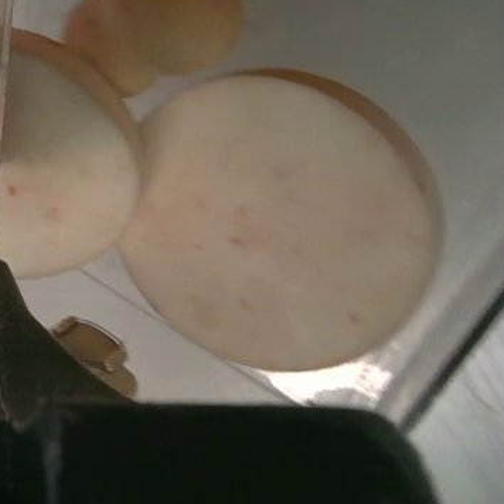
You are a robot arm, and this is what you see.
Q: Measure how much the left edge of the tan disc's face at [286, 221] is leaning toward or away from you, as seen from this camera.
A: Away from me by 18°.
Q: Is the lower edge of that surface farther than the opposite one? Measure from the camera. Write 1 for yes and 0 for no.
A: 1
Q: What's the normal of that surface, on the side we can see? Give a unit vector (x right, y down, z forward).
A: x=-0.34, y=0.36, z=-0.87
